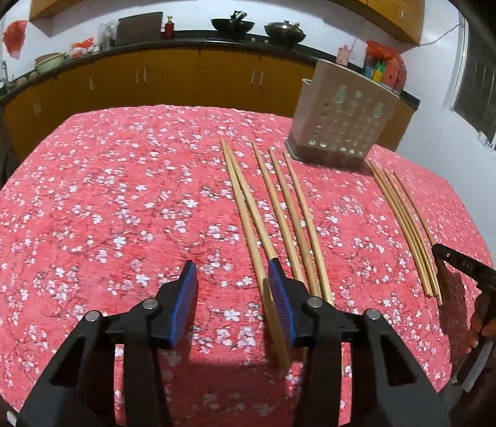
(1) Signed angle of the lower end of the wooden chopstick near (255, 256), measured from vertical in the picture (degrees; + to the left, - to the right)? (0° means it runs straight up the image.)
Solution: -15
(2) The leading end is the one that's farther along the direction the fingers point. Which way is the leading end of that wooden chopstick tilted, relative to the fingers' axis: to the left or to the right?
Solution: left
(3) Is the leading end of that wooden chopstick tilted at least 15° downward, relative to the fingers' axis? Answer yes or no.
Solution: no
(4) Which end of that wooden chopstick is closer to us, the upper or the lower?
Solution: lower
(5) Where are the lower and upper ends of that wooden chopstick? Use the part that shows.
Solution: (285, 370) and (222, 140)
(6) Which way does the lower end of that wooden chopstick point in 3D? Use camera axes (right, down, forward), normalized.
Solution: x=0.23, y=0.76, z=-0.61
